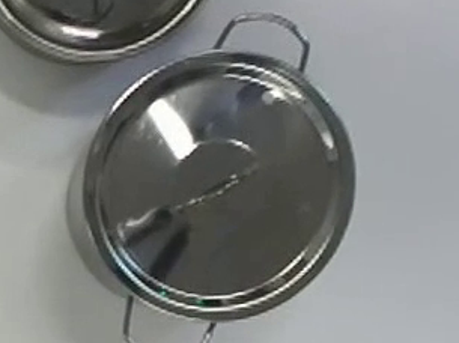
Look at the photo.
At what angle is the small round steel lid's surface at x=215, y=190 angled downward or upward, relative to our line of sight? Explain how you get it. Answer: Normal (right, down, forward): (0.12, -0.16, -0.98)
Result: up by 8 degrees
